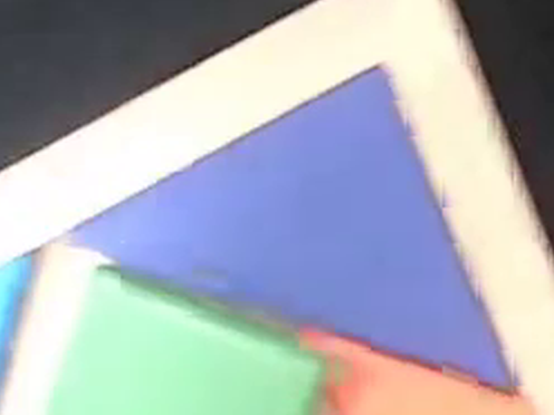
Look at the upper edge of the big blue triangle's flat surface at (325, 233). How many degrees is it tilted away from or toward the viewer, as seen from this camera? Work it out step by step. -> Normal (right, down, forward): (0.04, 0.08, -1.00)
Result: 6° toward
